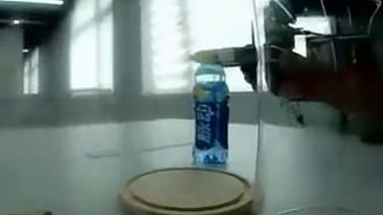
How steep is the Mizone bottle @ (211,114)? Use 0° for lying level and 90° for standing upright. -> 89°
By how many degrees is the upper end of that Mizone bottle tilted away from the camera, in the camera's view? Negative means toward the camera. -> -4
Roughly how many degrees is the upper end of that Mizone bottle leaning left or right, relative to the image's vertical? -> 0°
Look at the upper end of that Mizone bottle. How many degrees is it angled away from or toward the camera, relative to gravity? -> 1° toward the camera
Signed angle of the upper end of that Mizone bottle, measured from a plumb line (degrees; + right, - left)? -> 0
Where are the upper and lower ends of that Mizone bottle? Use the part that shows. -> (209,63) and (210,164)
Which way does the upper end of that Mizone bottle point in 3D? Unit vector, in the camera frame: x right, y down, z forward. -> [-0.02, -1.00, -0.04]
